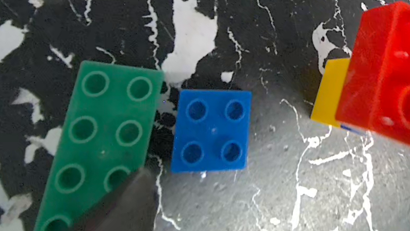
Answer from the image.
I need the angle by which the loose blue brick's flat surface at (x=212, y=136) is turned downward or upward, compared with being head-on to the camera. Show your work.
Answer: Normal (right, down, forward): (0.05, 0.09, -0.99)
Result: down by 8°
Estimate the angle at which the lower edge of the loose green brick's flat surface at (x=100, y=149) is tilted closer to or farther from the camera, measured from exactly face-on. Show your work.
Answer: Normal (right, down, forward): (0.06, 0.07, -1.00)
Result: farther by 7°
